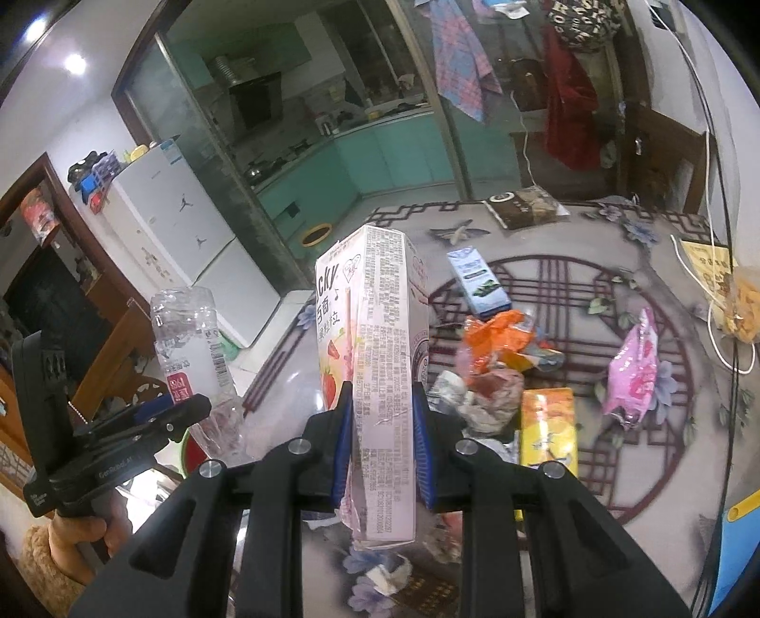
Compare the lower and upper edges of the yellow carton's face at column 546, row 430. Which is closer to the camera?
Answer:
the lower edge
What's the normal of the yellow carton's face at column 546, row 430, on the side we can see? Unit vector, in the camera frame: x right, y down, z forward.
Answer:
x=-0.34, y=-0.66, z=-0.67
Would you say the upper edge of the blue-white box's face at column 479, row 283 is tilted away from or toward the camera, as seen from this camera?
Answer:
away
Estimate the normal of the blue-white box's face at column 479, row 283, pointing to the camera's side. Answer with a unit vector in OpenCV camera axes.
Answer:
x=-0.36, y=-0.68, z=-0.64
